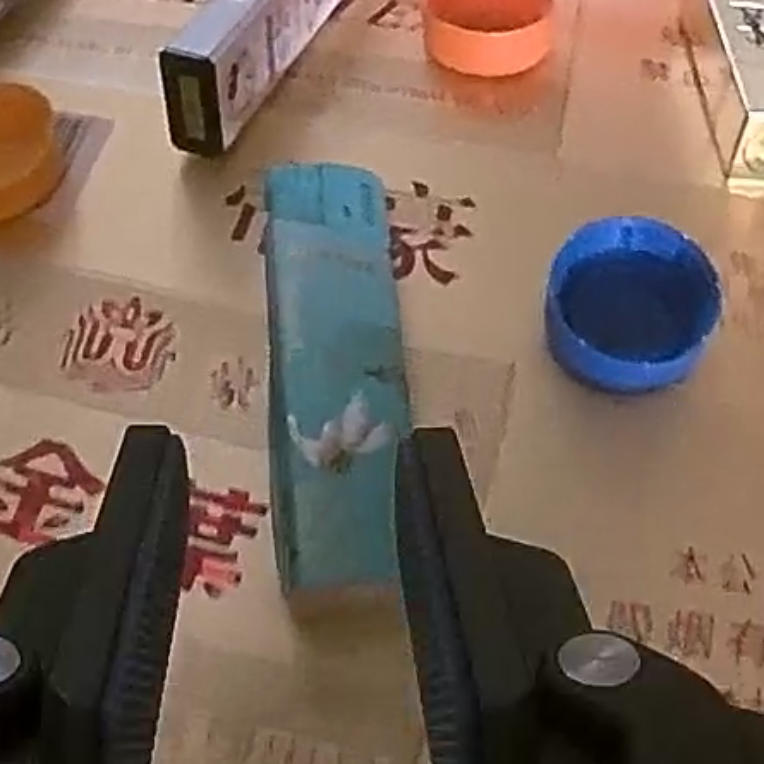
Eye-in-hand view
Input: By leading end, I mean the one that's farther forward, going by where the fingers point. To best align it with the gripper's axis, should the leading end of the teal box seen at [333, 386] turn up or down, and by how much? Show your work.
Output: Ends: upper [327, 162]; lower [338, 608]
Axis, lower to upper (right, down, forward): x=-0.05, y=-0.88, z=0.48
Fingers: x=-0.08, y=-0.43, z=0.90
Result: Turn it 36° down
